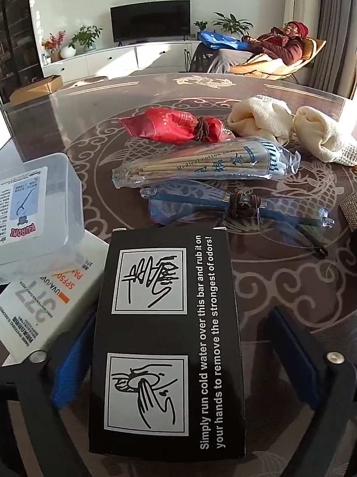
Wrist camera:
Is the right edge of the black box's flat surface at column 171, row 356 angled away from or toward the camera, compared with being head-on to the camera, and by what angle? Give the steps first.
Normal (right, down, forward): x=-0.03, y=-0.62, z=-0.79
Result: toward by 4 deg
